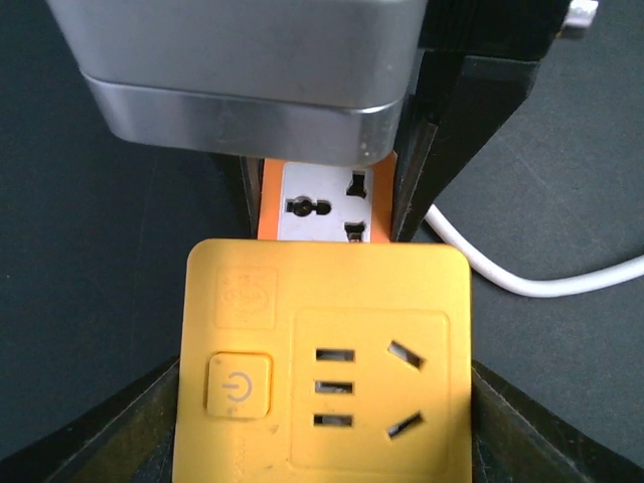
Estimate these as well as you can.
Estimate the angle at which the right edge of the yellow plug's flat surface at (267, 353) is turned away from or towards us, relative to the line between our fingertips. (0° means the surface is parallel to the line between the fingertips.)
Away by 1 degree.
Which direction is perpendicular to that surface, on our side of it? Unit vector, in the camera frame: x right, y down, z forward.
(0.01, -0.16, -0.99)
